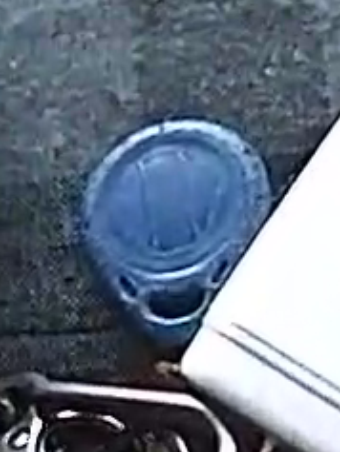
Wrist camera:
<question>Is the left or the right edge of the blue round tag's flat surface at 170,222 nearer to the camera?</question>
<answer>The right edge</answer>
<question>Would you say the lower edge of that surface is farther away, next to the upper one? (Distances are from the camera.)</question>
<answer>No</answer>
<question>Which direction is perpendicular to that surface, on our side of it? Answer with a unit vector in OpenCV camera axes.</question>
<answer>x=-0.29, y=-0.45, z=-0.85</answer>
